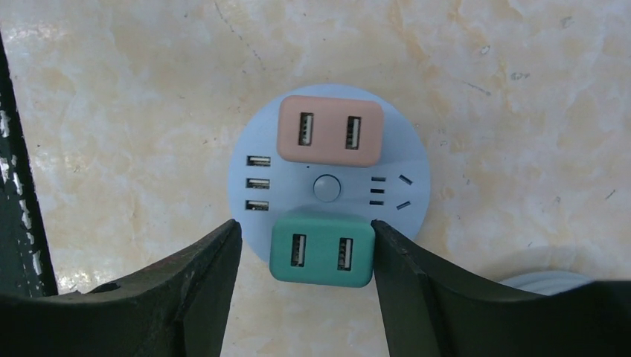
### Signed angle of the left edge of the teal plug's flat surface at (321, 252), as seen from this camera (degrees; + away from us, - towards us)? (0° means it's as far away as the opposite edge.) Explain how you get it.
Normal (right, down, forward): x=-0.04, y=-0.02, z=-1.00
Result: 1

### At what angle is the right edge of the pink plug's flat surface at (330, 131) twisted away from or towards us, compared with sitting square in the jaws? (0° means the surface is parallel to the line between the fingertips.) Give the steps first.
Normal (right, down, forward): x=-0.06, y=0.09, z=-0.99
Line between the fingertips: x=1.00, y=0.01, z=0.01
Result: 4° towards us

